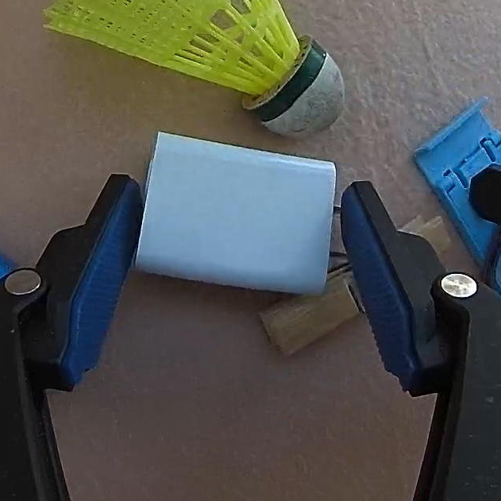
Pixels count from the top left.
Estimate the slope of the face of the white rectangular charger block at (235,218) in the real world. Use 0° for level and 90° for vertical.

2 deg

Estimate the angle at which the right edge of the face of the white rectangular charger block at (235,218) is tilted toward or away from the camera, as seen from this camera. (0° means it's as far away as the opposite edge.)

11 deg away

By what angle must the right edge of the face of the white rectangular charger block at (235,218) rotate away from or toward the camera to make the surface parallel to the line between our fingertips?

Turn it 11 deg toward the camera

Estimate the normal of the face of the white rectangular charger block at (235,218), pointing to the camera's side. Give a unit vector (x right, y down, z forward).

x=0.22, y=-0.01, z=-0.98

